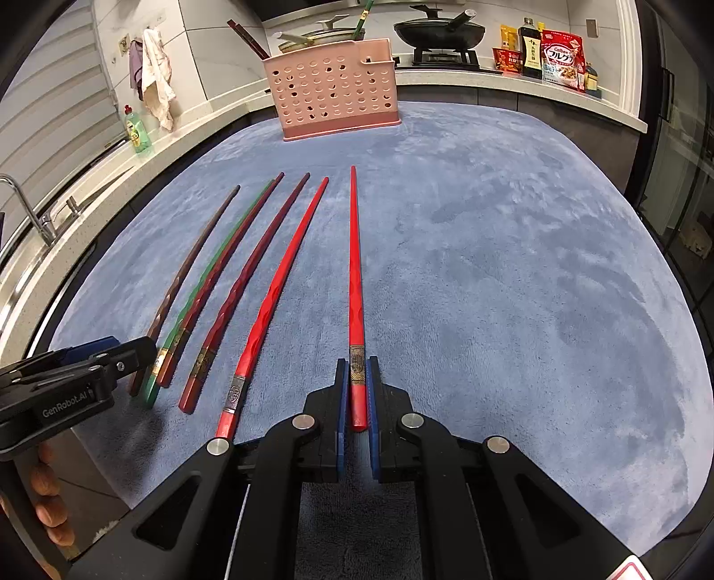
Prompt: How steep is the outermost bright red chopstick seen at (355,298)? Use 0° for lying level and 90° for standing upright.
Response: 1 deg.

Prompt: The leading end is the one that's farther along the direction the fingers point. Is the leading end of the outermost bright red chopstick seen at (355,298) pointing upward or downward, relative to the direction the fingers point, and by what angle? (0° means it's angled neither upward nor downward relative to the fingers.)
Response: 35 deg upward.

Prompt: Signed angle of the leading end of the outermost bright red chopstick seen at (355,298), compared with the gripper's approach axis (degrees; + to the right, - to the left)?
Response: -2

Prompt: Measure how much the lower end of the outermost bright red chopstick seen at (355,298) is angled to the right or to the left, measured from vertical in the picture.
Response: 1 deg to the right.

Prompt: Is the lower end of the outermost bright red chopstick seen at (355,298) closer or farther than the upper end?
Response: Closer.

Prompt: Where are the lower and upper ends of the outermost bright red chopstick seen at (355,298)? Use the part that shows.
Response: (358,432) and (353,165)

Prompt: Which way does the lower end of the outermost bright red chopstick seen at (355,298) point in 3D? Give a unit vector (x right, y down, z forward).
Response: [0.02, 0.75, -0.67]

